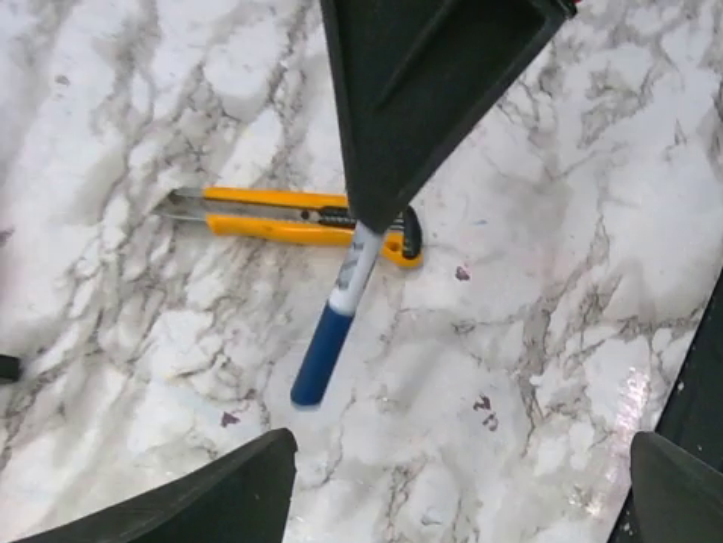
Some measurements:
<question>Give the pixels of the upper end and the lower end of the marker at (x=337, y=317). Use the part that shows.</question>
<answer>(x=373, y=228) and (x=302, y=408)</answer>
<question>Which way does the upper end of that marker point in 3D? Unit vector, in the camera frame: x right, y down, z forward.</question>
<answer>(0.36, -0.88, -0.31)</answer>
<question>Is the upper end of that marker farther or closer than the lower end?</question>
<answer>Closer.</answer>
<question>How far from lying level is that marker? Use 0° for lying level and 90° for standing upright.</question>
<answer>39 degrees.</answer>
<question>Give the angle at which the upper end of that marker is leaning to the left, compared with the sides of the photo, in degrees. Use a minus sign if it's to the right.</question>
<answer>-22</answer>
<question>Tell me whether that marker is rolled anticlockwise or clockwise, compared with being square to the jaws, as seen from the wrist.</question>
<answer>Clockwise.</answer>
